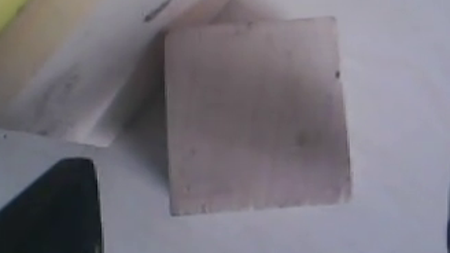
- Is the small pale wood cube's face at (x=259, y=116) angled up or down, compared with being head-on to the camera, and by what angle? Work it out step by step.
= Normal (right, down, forward): (-0.06, -0.07, -1.00)
Result: Up by 5°.
